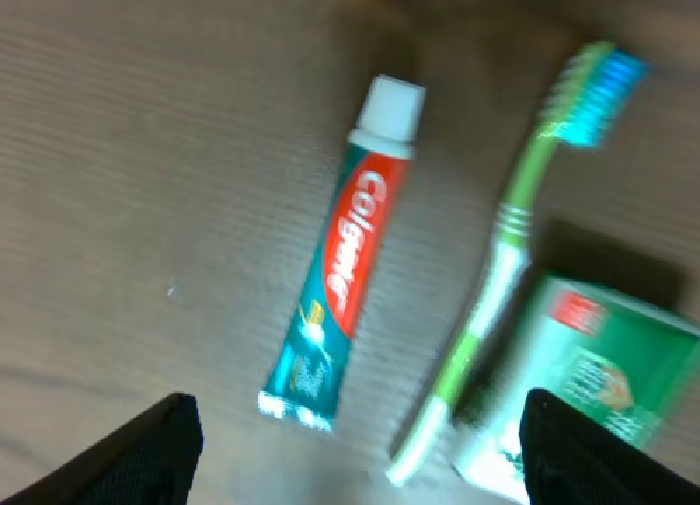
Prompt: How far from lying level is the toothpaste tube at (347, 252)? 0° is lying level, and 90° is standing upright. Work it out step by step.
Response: Ends: lower (292, 422); upper (402, 81)
Axis, upper to lower (right, down, forward): [-0.29, 0.88, 0.38]
Up: [-0.14, 0.30, -0.95]
Result: 3°

